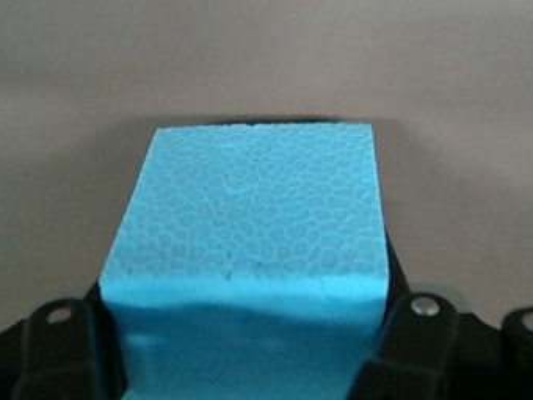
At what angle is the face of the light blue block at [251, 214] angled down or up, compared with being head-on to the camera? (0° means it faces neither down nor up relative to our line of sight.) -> up by 52 deg
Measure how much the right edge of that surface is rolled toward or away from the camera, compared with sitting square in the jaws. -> toward the camera by 1 deg
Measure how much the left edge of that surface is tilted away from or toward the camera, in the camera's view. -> away from the camera by 5 deg
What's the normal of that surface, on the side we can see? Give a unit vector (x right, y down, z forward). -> x=-0.05, y=-0.80, z=-0.60
